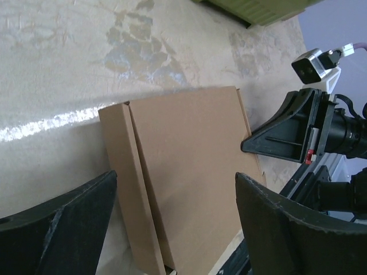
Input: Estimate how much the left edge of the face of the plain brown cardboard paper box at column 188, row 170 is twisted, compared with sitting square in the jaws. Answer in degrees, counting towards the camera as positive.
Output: 50
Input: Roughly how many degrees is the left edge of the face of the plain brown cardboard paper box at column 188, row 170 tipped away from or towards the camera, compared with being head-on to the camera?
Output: 51° towards the camera.
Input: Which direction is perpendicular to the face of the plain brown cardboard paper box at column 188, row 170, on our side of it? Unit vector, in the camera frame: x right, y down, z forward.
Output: [0.76, -0.17, -0.63]
